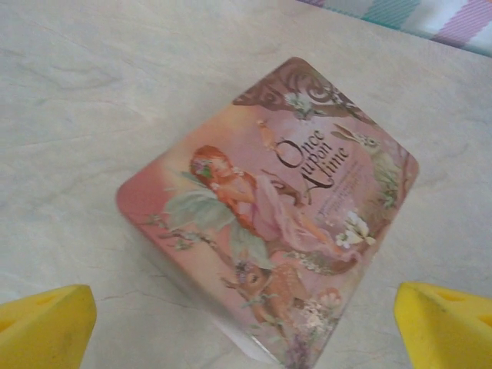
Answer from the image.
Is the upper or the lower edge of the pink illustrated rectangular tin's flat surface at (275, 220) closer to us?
Lower
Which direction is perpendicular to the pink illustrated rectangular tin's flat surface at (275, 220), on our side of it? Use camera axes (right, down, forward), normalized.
(0.31, -0.40, -0.86)
